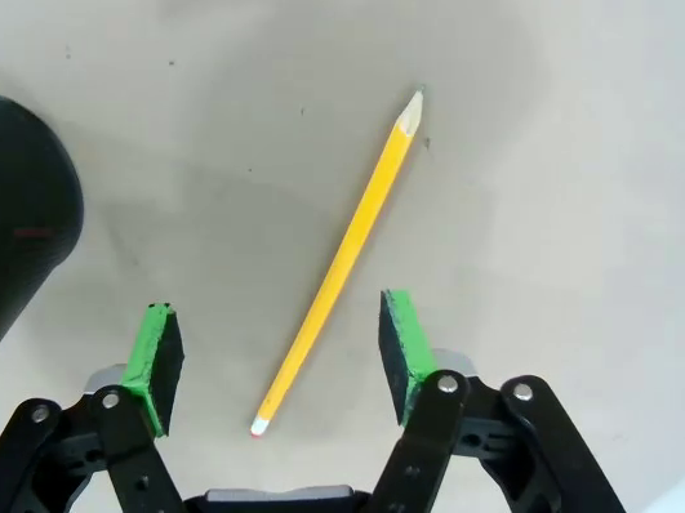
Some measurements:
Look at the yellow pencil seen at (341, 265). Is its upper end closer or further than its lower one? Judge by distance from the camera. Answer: Closer
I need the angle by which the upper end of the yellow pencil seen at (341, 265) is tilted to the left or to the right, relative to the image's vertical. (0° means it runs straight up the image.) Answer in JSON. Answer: {"direction": "right", "degrees": 26}
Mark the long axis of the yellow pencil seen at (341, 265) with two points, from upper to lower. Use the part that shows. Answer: (421, 90) and (253, 436)
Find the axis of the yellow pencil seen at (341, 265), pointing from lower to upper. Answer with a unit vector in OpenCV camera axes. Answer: x=0.38, y=-0.80, z=-0.47
